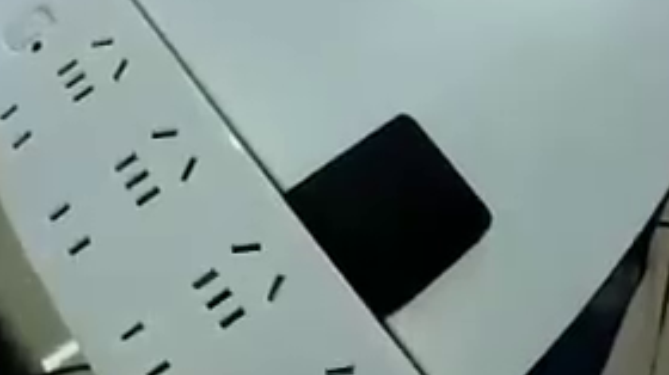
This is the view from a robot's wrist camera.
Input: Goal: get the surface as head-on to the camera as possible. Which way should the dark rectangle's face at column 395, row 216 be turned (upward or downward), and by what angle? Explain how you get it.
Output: Normal (right, down, forward): x=0.18, y=-0.34, z=-0.92
Result: turn it 18° downward
